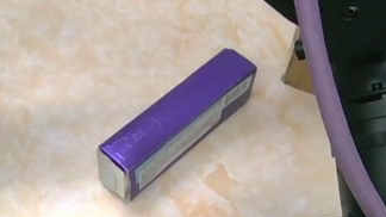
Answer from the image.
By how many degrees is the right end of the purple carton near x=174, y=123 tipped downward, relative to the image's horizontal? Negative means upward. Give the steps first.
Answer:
Ends: right x=250, y=60; left x=102, y=183
Result: -40
